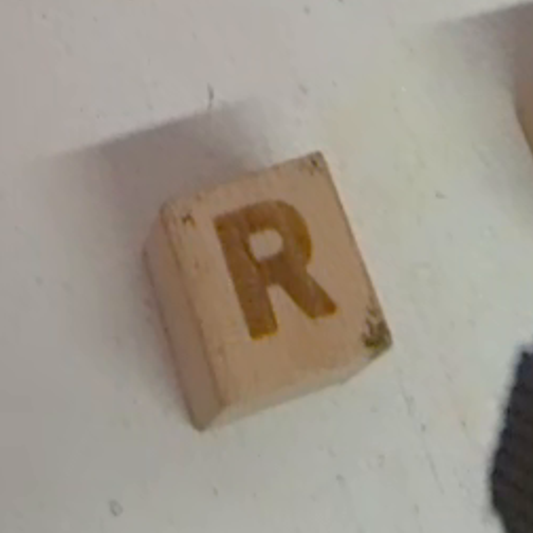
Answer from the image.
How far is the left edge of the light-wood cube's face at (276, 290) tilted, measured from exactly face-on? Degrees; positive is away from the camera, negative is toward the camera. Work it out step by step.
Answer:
Normal (right, down, forward): [0.16, -0.21, -0.97]
Result: -10
